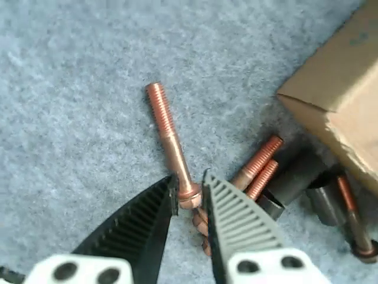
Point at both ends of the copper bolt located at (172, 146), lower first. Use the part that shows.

(194, 207) and (150, 83)

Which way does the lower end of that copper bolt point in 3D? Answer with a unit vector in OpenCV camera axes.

x=0.31, y=0.91, z=0.28

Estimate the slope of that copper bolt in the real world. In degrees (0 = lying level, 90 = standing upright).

1°.

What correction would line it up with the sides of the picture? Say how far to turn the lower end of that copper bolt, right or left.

Turn it 20° left.

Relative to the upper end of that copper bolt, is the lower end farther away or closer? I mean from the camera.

Farther away.

